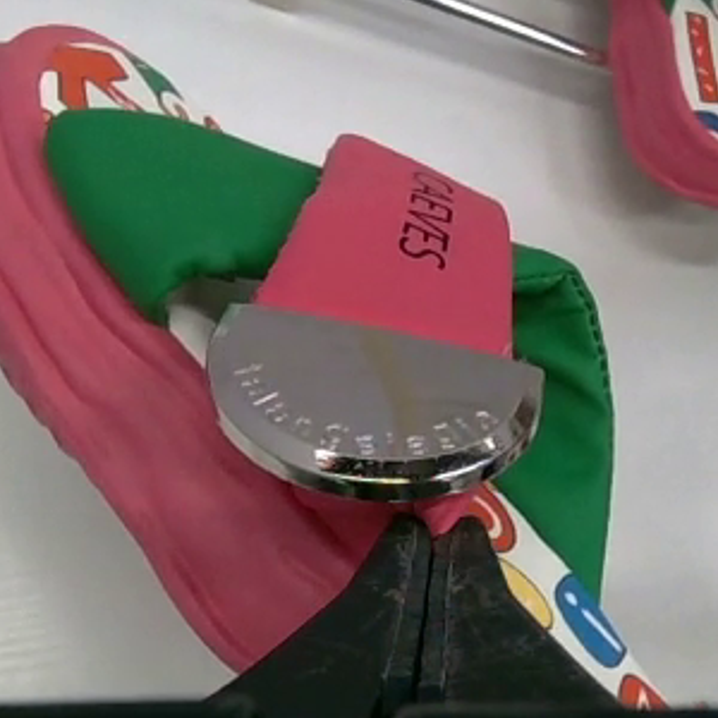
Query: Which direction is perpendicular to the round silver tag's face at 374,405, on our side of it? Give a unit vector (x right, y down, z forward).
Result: (0.08, -0.81, -0.58)
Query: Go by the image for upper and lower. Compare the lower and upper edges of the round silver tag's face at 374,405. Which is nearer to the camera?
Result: the lower edge
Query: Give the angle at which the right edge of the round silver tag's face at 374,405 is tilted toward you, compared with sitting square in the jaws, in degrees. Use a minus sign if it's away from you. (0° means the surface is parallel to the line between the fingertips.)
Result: -9
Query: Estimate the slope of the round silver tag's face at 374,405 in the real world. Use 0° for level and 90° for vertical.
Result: 34°
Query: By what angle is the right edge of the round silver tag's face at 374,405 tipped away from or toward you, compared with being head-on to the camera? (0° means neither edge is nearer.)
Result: away from me by 8°
